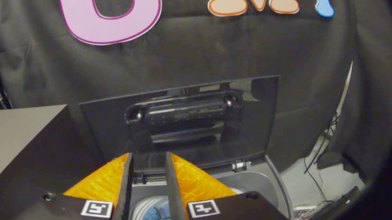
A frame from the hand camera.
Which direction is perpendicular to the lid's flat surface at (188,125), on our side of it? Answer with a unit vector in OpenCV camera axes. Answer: (0.17, 0.48, -0.86)
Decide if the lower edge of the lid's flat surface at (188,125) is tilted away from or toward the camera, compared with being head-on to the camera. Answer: Away.
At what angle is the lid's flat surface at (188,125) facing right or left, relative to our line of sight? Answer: Right by 9°.
